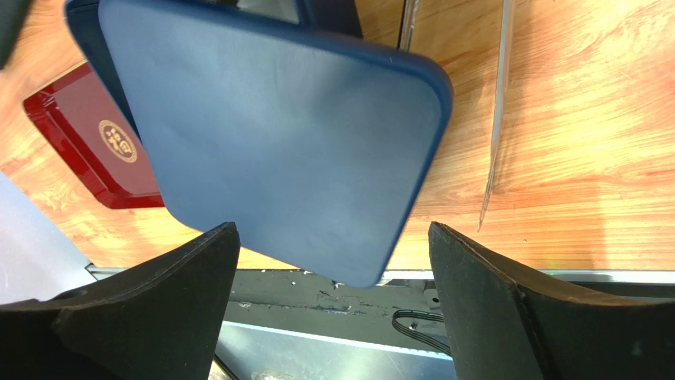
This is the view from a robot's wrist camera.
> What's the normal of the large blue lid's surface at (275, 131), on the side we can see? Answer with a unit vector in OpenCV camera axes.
x=-0.34, y=0.62, z=-0.71
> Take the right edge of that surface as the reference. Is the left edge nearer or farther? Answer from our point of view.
Farther.
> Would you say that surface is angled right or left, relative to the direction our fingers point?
Left.
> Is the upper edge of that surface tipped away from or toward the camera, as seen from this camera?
Toward.
